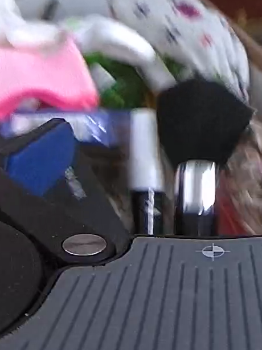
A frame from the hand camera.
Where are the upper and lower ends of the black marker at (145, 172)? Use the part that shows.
(142, 109) and (148, 235)
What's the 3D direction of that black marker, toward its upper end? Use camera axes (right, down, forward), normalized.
x=-0.02, y=-0.94, z=0.33
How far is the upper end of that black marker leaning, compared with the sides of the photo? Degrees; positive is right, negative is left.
-3
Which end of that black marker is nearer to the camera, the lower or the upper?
the lower end
